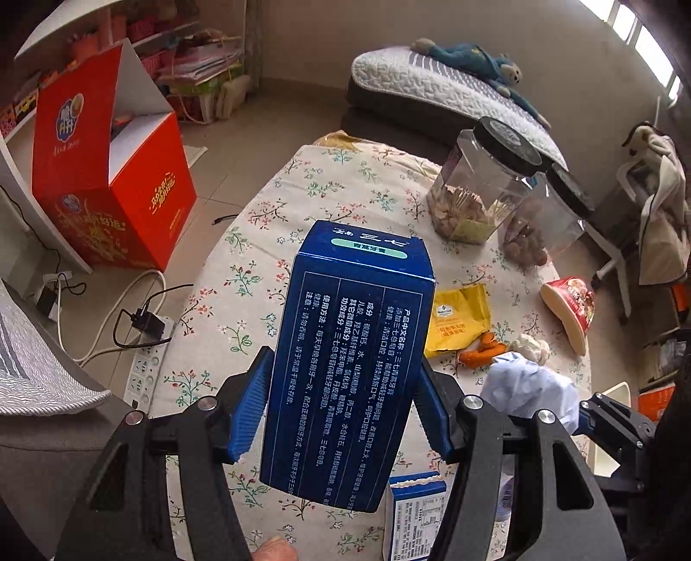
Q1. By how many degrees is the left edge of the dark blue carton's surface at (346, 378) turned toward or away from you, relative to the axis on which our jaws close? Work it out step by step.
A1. Normal (right, down, forward): (-0.02, -0.11, -0.99)
Line between the fingertips: (1.00, 0.01, 0.03)
Result: Away from me by 3 degrees

